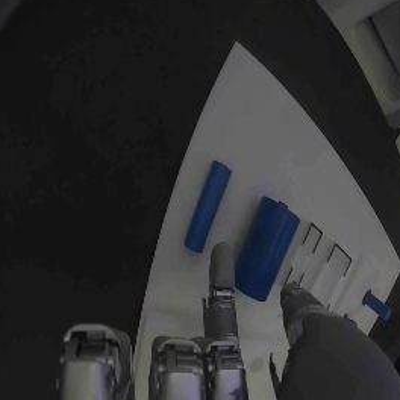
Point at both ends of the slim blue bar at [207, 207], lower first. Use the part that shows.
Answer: [191, 249] and [223, 165]
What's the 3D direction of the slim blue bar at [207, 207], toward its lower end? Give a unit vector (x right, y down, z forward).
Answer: (-0.42, 0.91, -0.06)
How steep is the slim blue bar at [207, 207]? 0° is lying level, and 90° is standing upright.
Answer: 2 deg
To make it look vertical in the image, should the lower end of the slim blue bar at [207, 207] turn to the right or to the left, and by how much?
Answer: Turn it 21 deg right
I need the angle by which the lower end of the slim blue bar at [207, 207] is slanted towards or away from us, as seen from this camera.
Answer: 3 deg towards
